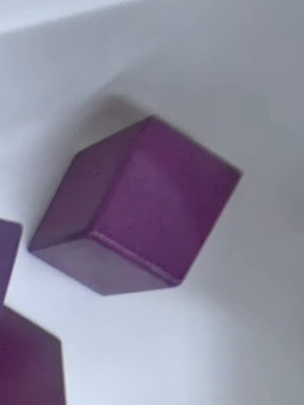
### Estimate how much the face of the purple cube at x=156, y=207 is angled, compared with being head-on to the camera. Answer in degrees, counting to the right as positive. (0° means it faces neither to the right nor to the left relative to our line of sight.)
39

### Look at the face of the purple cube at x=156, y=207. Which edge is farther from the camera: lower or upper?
upper

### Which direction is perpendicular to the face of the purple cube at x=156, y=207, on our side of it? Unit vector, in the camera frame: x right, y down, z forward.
(0.62, -0.17, -0.77)

